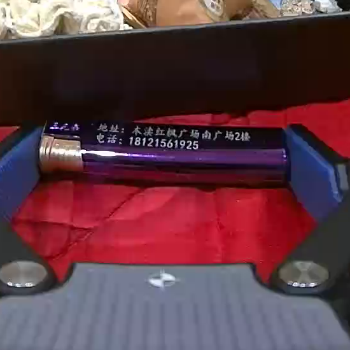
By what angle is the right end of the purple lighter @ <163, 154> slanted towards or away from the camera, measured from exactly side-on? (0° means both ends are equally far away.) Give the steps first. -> Ends: right <288, 157>; left <39, 145>
Axis, left to right (right, down, forward): [1.00, 0.05, -0.03]
Result: 3 degrees towards the camera.
